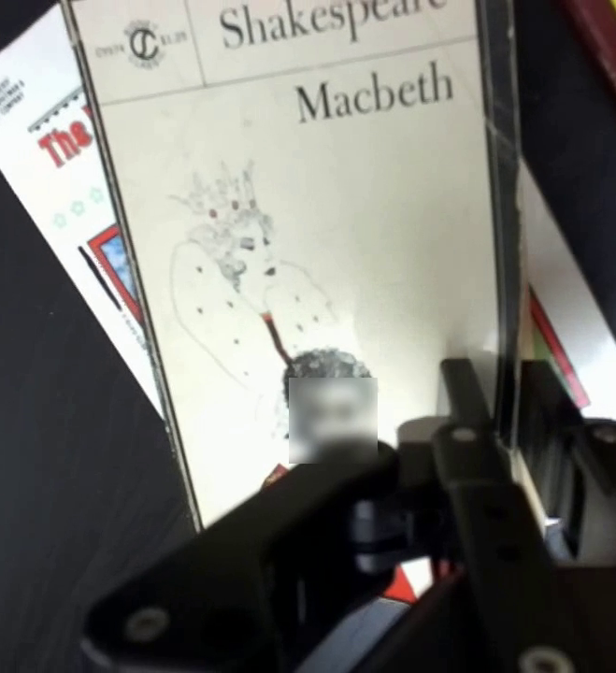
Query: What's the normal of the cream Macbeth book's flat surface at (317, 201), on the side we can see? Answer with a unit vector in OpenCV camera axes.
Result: (-0.27, 0.30, -0.92)
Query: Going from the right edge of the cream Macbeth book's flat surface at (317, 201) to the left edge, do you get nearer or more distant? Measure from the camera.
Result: More distant.
